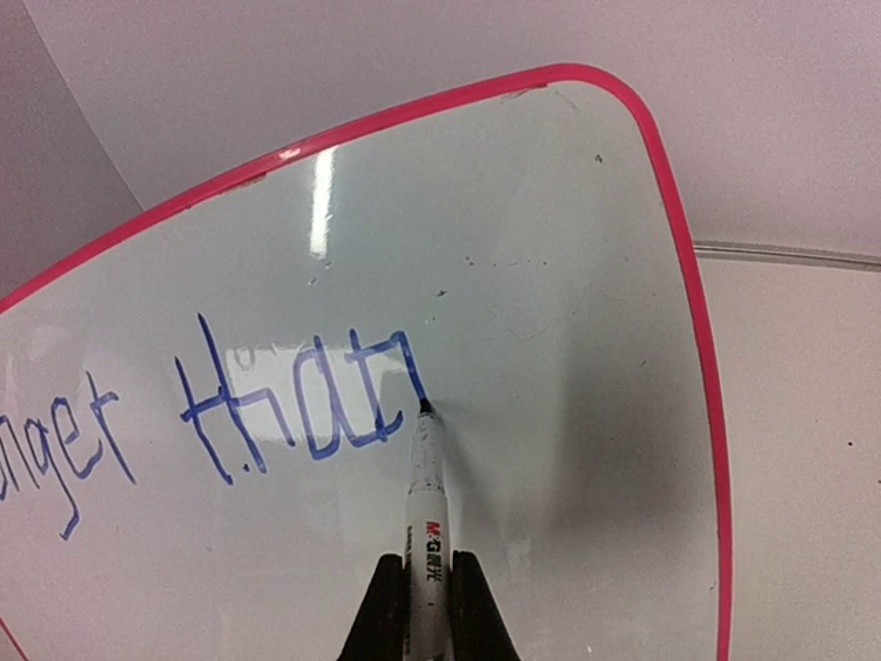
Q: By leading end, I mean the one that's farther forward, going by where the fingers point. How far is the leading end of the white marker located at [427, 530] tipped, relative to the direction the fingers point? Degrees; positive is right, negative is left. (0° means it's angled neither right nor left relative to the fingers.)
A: -1
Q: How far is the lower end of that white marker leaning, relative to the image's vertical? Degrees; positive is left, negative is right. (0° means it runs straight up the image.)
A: -1
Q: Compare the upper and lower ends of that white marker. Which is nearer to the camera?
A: lower
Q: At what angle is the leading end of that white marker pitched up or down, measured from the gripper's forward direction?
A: 2° down
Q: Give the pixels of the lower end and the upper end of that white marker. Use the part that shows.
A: [428, 660] and [425, 400]
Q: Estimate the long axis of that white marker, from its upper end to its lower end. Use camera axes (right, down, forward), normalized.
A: [0.03, 0.41, -0.91]
